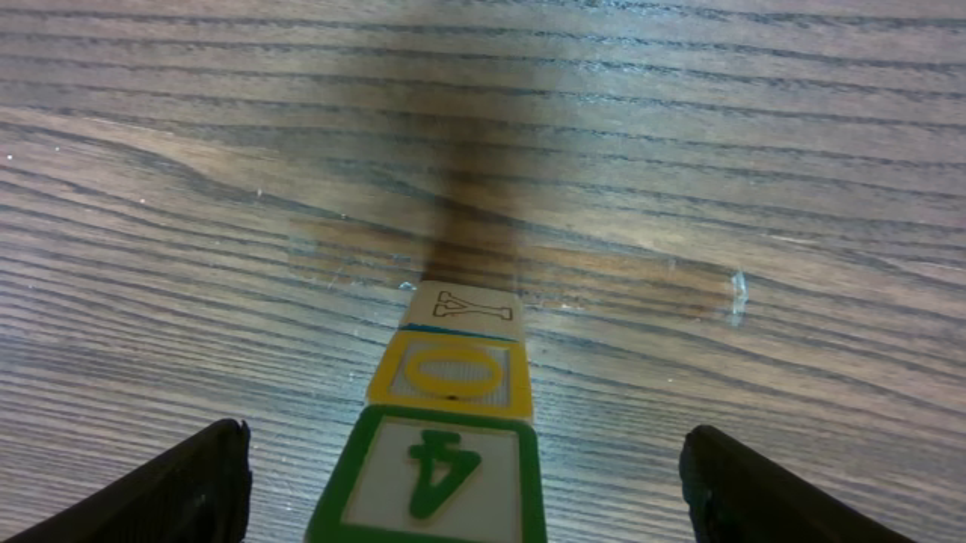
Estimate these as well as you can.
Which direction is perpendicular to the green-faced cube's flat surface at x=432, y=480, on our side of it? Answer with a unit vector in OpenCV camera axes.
x=0.12, y=-0.93, z=-0.34
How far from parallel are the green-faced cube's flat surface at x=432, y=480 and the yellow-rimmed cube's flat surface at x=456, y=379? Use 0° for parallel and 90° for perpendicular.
1 degree
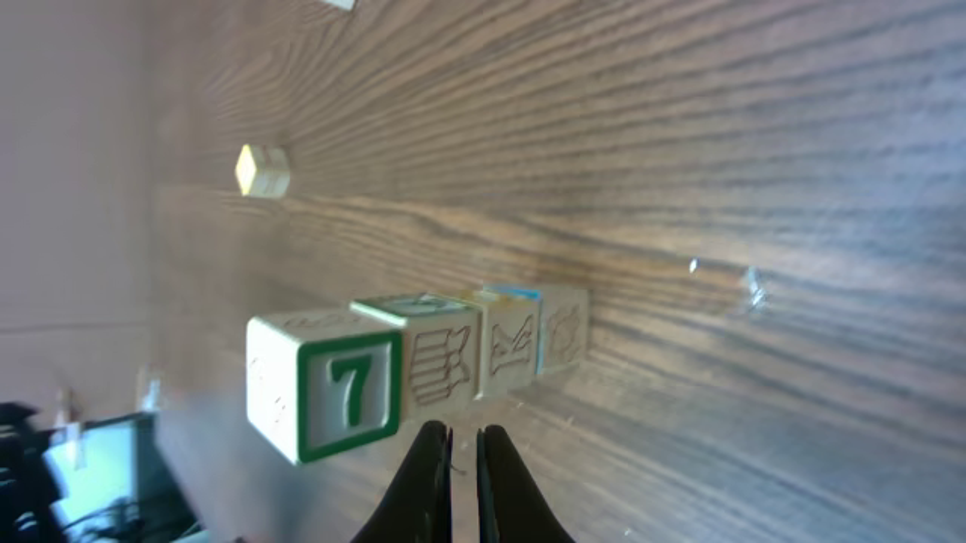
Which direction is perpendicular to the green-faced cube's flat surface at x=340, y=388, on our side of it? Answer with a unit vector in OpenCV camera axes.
x=0.70, y=0.12, z=-0.71
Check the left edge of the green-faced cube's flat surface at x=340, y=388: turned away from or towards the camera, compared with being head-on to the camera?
towards
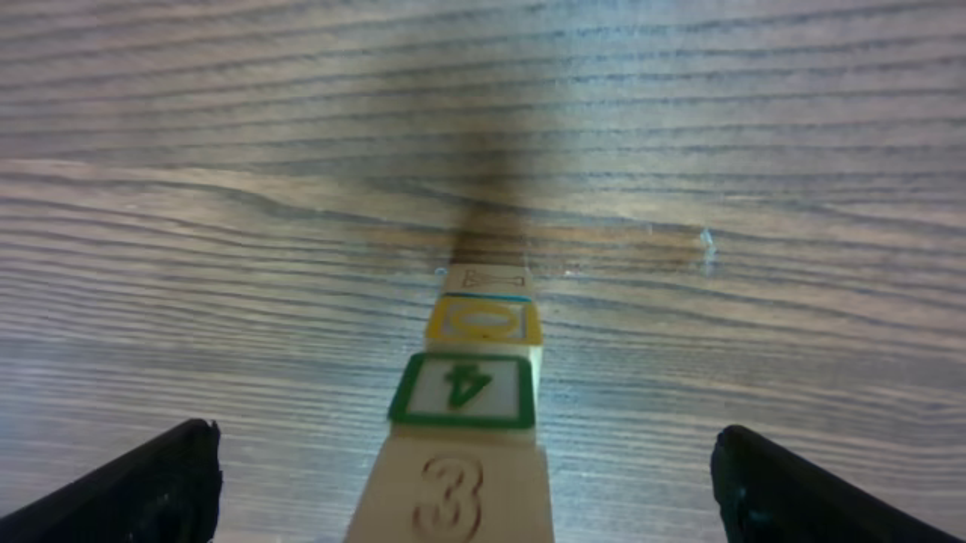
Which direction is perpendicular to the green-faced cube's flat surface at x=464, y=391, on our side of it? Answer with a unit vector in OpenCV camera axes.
x=-0.01, y=-0.93, z=-0.36
